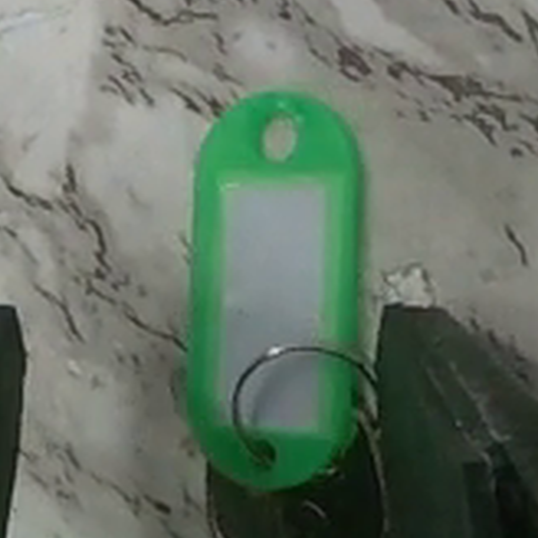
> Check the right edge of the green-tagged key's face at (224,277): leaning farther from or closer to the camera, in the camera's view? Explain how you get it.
Normal (right, down, forward): [-0.47, -0.02, -0.88]
Result: Closer.
